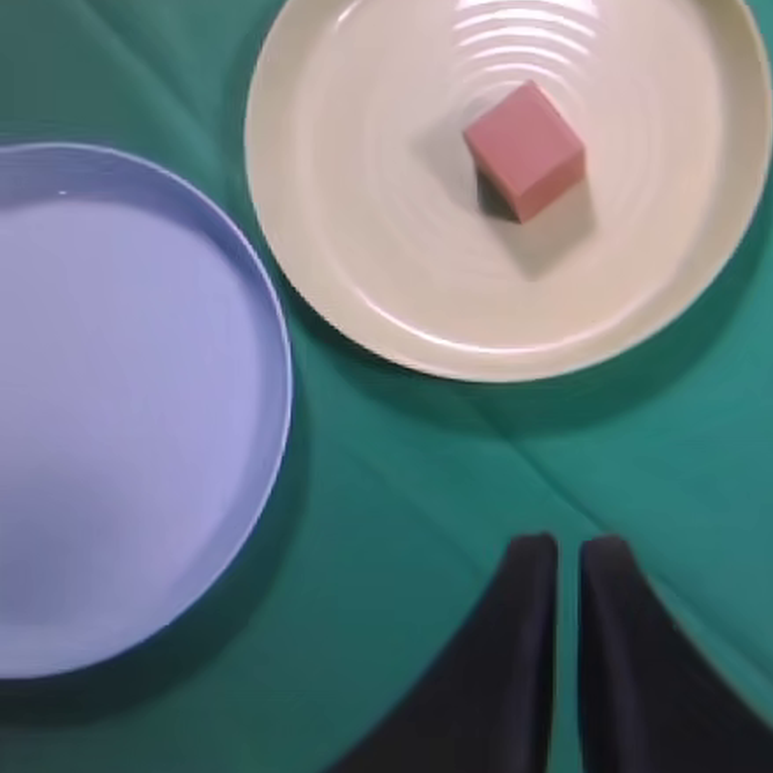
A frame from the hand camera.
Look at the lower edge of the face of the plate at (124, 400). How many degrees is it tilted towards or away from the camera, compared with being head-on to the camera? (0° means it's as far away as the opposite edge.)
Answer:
6 degrees towards
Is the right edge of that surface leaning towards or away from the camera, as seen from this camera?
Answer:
towards
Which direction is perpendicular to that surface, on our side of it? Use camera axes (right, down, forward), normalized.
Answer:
(-0.27, -0.10, -0.96)
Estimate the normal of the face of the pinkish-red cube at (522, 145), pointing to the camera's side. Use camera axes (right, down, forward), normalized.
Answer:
(-0.22, -0.03, -0.97)
